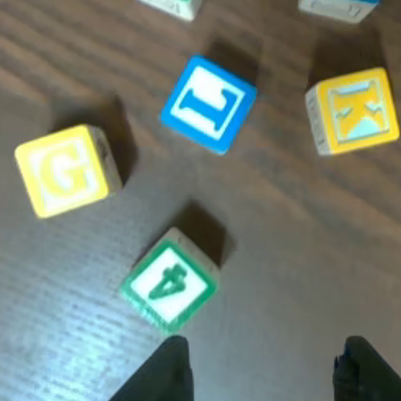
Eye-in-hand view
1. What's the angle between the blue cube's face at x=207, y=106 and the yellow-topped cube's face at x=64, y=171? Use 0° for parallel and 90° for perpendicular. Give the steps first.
Normal (right, down, forward): (-0.04, 0.07, -1.00)
Other normal: (-0.03, 0.08, -1.00)
Result: 1 degree.
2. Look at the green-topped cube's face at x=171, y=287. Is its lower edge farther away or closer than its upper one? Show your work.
Normal (right, down, forward): (-0.04, 0.07, -1.00)
Result: Farther away.
